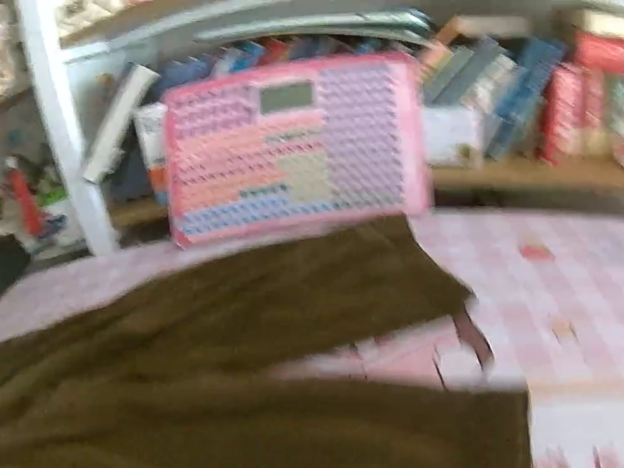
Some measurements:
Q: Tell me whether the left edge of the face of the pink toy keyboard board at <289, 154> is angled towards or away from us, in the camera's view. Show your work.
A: Normal (right, down, forward): x=-0.11, y=-0.03, z=-0.99
Result: Away from us
